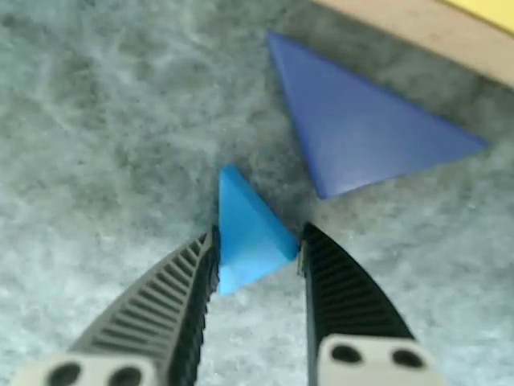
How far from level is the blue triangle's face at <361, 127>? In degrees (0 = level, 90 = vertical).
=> 3°
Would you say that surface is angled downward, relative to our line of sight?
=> yes
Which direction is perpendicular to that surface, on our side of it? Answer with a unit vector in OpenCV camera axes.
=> x=0.02, y=0.46, z=-0.89
